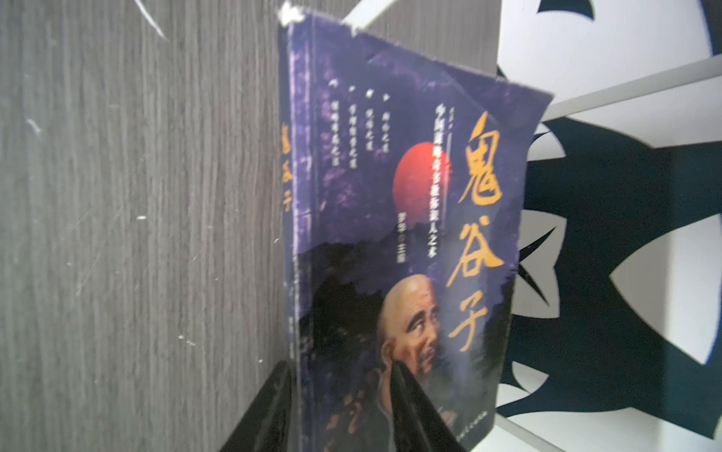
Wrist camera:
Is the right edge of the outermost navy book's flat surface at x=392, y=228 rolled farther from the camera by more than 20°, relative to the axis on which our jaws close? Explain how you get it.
Normal (right, down, forward): x=0.57, y=0.12, z=-0.81
Line between the fingertips: x=1.00, y=0.00, z=0.07
Result: Yes
